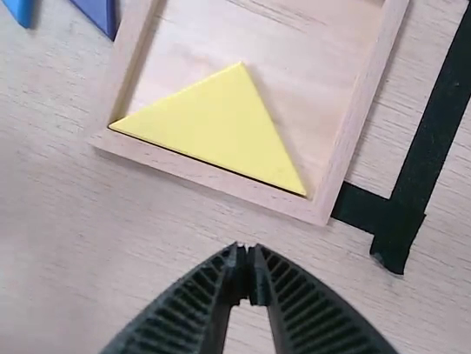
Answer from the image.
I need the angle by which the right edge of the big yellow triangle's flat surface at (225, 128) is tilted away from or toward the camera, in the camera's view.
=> toward the camera by 6°
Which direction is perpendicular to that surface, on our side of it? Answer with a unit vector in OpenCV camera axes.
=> x=-0.08, y=-0.01, z=-1.00
